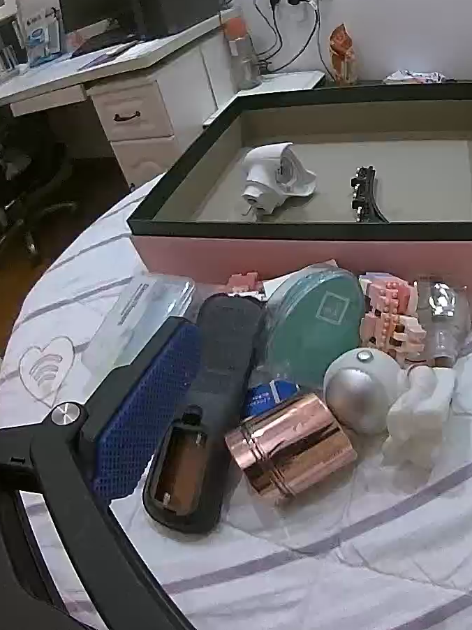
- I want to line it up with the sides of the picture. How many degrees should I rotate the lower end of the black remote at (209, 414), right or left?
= turn it right by 15 deg
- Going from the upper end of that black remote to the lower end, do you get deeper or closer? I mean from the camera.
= closer
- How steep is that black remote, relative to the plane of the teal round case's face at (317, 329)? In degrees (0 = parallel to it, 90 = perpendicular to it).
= 44 deg
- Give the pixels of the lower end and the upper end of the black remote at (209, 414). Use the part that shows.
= (180, 533) and (245, 293)
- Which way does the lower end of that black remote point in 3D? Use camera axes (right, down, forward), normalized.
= (-0.29, 0.85, -0.44)
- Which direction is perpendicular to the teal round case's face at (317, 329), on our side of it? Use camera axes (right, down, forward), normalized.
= (0.08, 0.36, -0.93)
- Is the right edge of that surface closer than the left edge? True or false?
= false
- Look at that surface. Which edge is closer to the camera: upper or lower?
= the upper edge
